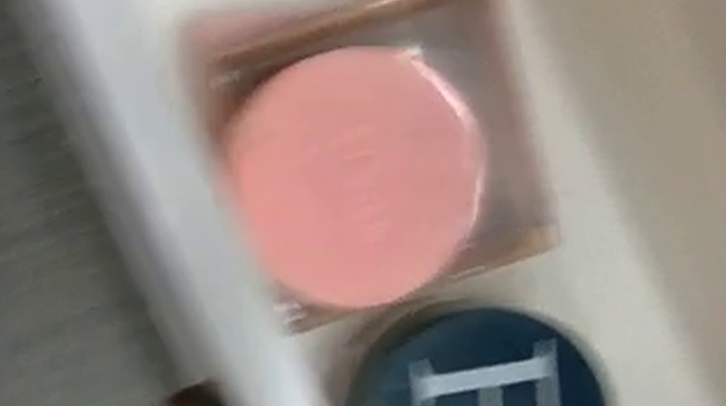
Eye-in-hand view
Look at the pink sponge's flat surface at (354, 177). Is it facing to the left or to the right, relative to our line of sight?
Right.
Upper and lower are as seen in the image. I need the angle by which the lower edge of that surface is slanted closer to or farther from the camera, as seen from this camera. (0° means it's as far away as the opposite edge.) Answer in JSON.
{"direction": "closer", "degrees": 1}
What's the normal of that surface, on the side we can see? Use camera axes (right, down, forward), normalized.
x=0.36, y=0.00, z=-0.93
